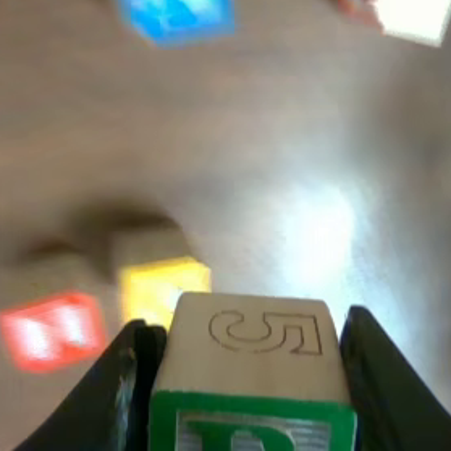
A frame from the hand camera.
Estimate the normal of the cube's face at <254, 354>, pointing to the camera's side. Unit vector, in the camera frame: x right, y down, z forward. (0.06, -0.90, -0.43)
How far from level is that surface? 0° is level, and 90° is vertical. 88 deg
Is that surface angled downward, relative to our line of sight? no
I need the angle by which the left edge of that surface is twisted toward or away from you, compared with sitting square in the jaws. 3 deg toward
